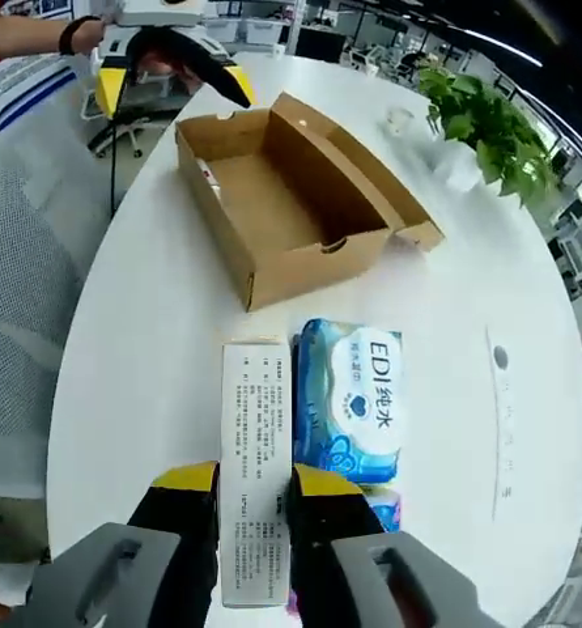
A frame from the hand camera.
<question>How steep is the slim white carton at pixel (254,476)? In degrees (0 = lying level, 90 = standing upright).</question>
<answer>0 deg.</answer>
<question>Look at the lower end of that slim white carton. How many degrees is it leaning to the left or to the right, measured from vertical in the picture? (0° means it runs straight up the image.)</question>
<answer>Left by 1 deg.</answer>
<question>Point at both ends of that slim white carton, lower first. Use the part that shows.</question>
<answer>(252,608) and (256,339)</answer>
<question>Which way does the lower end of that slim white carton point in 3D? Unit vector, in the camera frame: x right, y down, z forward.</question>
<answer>[0.03, 0.90, -0.44]</answer>
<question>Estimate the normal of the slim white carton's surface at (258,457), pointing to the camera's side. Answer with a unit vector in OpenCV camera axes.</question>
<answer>[0.16, -0.44, -0.88]</answer>
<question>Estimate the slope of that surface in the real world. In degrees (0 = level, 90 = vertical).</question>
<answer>3 deg.</answer>
